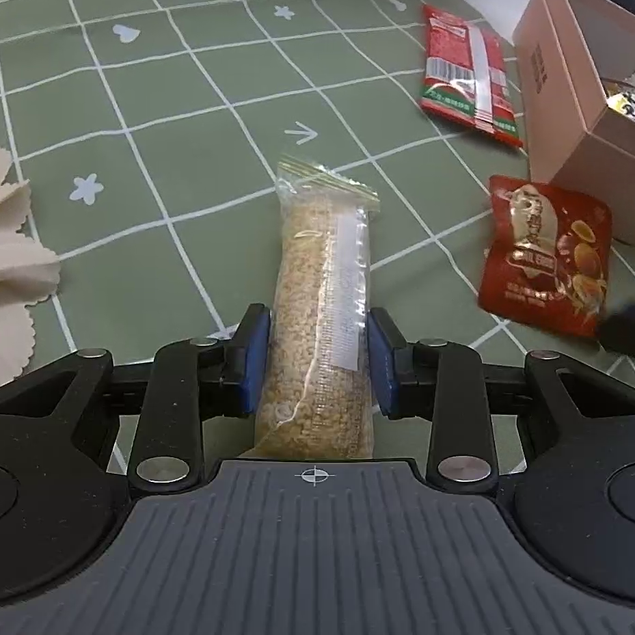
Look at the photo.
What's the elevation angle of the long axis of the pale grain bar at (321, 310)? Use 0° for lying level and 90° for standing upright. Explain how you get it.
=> Ends: upper (330, 158); lower (310, 461)
Axis, lower to upper (right, down, forward): x=0.06, y=-0.82, z=0.57
Up: x=0.26, y=-0.44, z=-0.86
Result: 7 degrees
